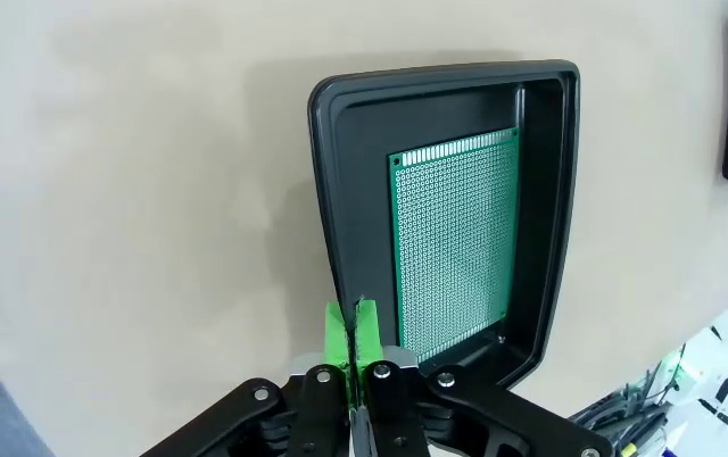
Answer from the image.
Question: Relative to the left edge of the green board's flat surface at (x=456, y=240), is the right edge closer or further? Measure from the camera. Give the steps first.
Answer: Normal (right, down, forward): (0.47, 0.36, -0.81)
Result: Further.

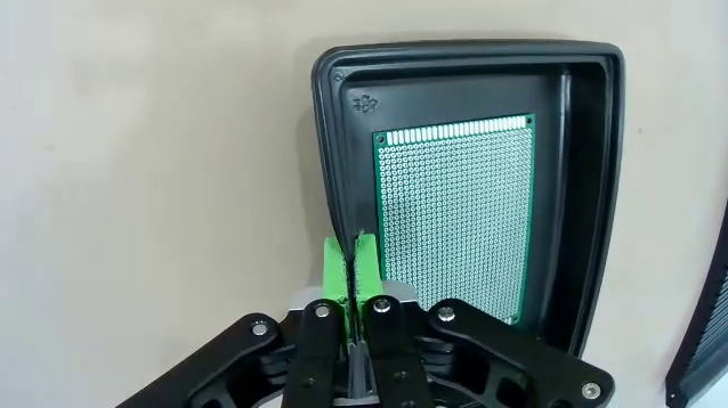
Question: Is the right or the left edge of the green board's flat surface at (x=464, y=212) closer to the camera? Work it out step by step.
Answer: Normal (right, down, forward): (0.19, 0.35, -0.92)
Result: Left.

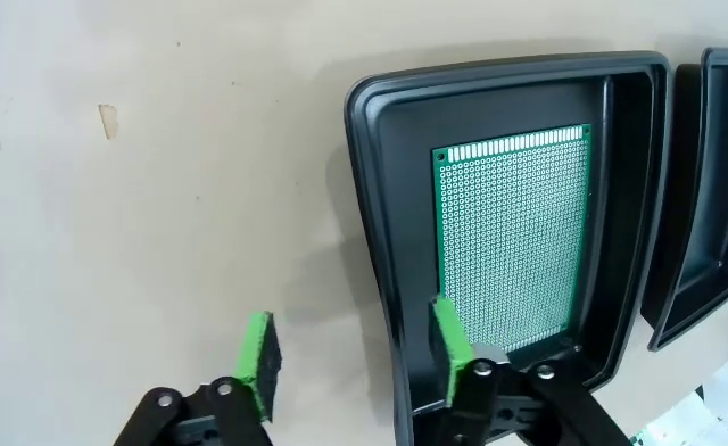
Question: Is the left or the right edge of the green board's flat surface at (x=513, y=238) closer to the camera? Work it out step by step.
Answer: Normal (right, down, forward): (0.23, 0.40, -0.88)
Result: Left.

